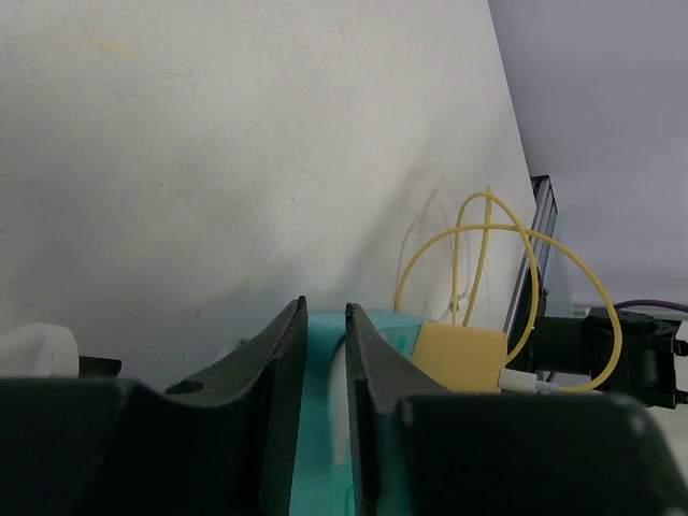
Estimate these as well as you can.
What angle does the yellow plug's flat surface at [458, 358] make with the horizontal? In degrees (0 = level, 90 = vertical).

76 degrees.

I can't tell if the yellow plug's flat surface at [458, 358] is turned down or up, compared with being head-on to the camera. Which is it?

Up.

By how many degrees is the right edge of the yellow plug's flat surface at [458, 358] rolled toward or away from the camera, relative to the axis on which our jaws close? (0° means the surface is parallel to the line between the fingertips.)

Toward by 19 degrees.

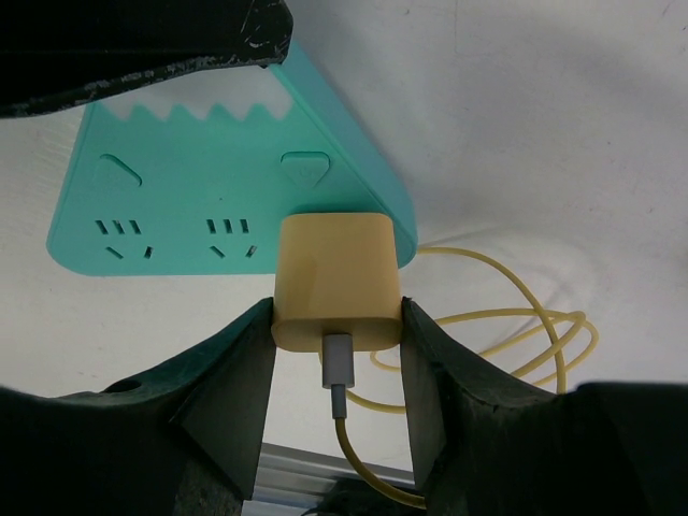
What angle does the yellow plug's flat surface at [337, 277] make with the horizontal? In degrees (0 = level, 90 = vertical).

68 degrees.

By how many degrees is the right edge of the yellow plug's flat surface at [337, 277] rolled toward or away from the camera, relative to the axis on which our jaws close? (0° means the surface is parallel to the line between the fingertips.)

Away by 1 degree.

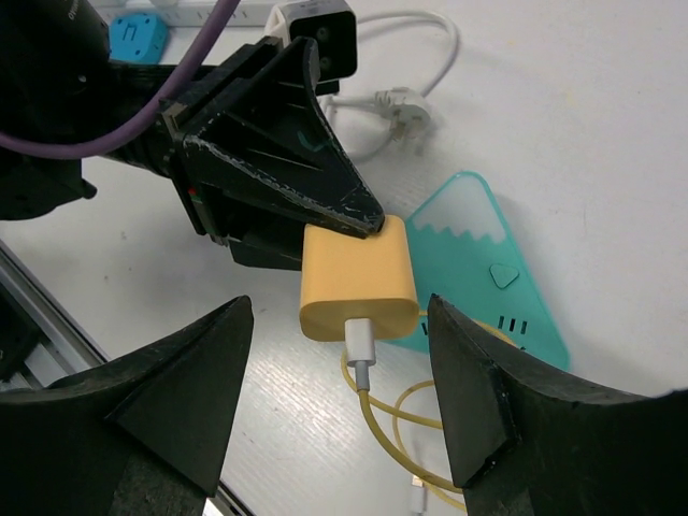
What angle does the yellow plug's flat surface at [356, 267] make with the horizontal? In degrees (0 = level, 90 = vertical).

25 degrees.

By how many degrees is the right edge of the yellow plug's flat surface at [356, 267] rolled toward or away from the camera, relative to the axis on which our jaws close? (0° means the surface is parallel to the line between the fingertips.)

Toward by 1 degree.

